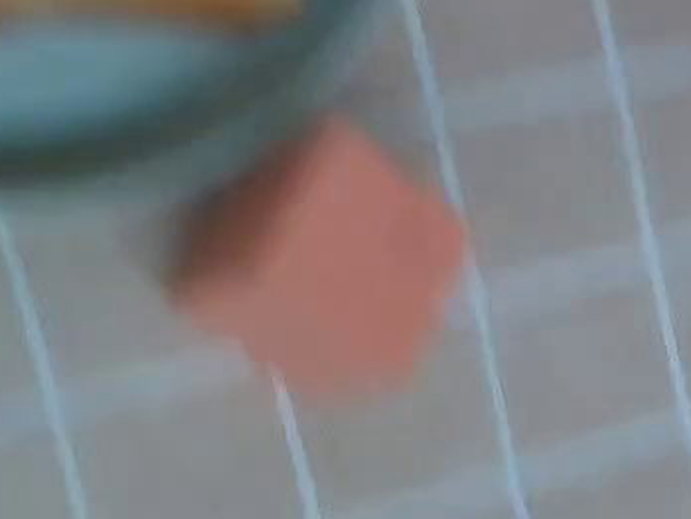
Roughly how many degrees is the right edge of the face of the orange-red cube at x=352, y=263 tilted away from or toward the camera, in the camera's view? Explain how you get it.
Normal (right, down, forward): [0.51, -0.17, -0.84]
Result: away by 31°
